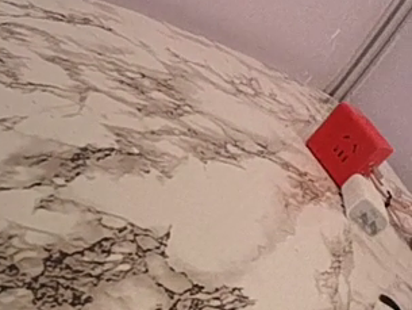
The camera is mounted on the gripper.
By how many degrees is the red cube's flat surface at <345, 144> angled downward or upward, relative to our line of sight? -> Up by 3 degrees.
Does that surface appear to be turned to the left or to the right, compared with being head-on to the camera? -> Left.
